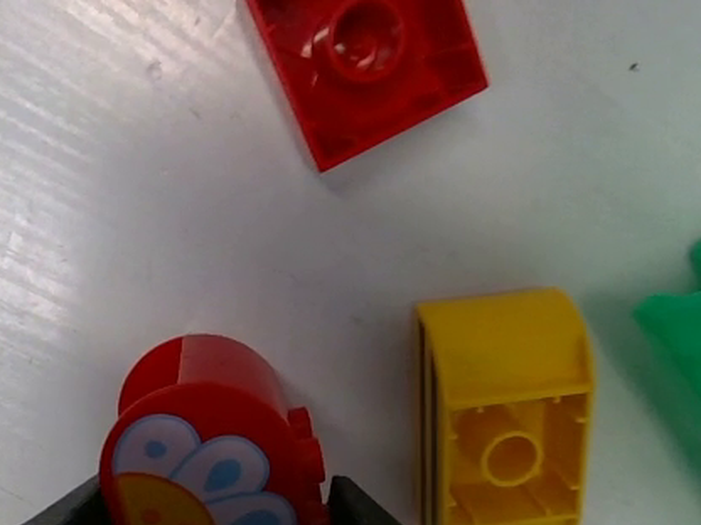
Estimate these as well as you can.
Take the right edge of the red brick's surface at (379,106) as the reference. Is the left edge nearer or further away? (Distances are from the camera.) nearer
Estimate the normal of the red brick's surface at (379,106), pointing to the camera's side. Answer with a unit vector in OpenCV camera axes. (0.18, 0.22, -0.96)
